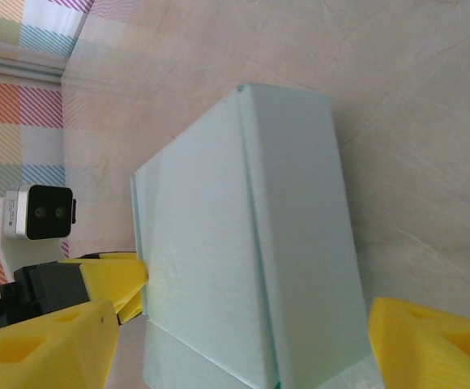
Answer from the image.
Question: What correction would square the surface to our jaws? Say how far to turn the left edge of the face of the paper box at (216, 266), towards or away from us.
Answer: Turn it towards us by 57°.

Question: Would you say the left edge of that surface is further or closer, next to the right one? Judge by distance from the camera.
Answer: Further.

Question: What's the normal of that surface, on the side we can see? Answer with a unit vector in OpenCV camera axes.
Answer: [-0.84, 0.03, -0.54]

